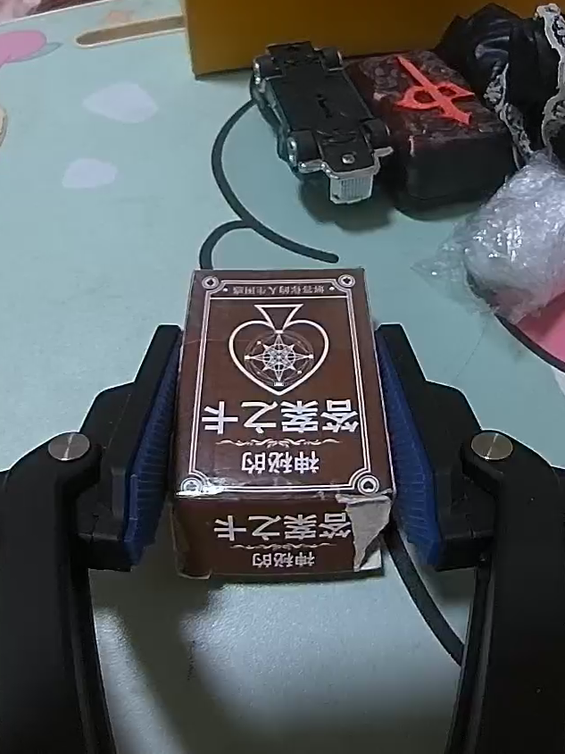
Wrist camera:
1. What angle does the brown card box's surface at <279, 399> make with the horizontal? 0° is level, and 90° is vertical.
5 degrees
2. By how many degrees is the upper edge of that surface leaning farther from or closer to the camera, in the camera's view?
Farther by 31 degrees
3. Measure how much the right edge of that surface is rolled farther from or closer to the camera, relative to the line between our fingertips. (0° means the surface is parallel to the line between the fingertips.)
Closer by 2 degrees
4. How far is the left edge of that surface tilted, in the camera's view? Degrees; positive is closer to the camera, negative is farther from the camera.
-1
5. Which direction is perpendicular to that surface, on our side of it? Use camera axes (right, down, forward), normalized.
(-0.01, -0.55, -0.84)
